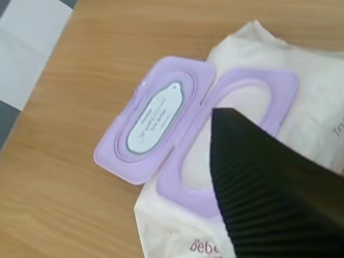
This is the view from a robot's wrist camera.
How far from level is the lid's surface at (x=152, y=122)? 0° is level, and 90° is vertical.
10°
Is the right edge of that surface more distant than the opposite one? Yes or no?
no
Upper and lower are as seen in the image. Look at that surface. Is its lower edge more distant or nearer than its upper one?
nearer
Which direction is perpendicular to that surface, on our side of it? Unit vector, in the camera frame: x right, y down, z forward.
x=-0.53, y=-0.46, z=-0.71
